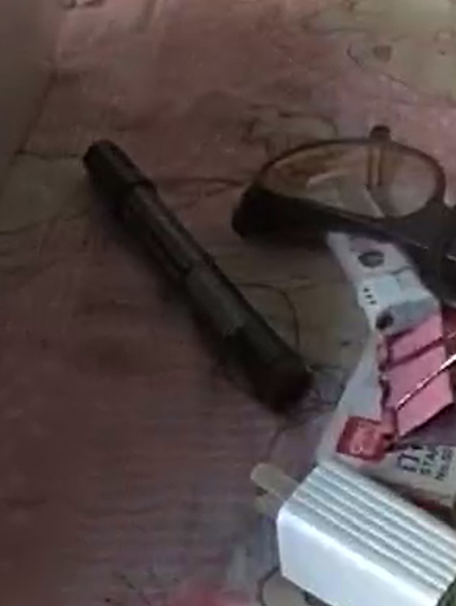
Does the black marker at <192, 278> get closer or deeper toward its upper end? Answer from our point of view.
Deeper

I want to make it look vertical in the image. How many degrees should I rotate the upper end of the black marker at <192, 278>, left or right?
Turn it right by 39 deg

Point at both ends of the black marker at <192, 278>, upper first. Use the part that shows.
<89, 146> and <299, 409>

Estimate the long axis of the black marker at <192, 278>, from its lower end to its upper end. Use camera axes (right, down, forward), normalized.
(-0.50, -0.59, 0.64)

